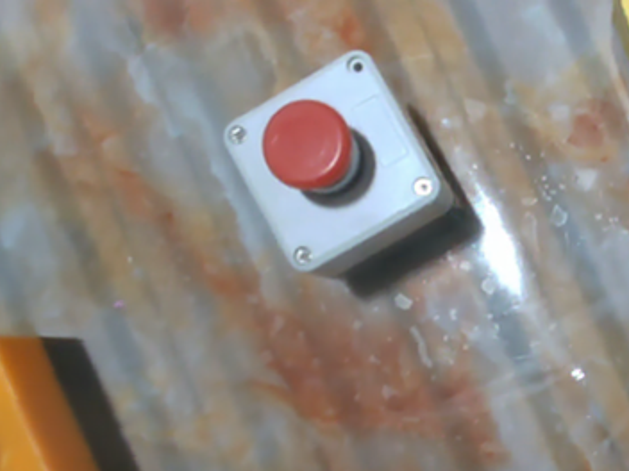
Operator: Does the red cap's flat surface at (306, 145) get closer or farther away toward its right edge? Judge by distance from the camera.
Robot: Closer.
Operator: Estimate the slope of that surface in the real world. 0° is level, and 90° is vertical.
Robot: 0°.
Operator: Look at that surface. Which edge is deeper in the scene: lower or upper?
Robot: The upper edge.
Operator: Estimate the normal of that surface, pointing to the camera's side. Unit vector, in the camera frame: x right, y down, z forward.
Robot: x=-0.33, y=-0.13, z=-0.94
